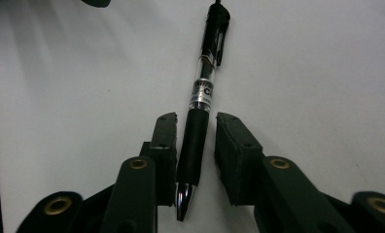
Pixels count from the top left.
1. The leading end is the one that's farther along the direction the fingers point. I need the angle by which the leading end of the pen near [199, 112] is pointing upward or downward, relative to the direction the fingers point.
46 degrees upward.
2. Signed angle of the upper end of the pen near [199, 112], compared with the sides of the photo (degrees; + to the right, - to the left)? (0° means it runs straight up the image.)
10
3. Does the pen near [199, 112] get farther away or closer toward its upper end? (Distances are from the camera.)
Farther away.
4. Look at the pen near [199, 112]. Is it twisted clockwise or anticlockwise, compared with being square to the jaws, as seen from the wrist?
Clockwise.
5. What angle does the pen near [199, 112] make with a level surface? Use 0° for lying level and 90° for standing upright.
0 degrees.
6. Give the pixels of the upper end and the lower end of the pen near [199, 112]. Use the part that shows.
[220, 0] and [179, 220]
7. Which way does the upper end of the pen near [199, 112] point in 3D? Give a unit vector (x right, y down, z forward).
(0.18, -0.88, 0.44)
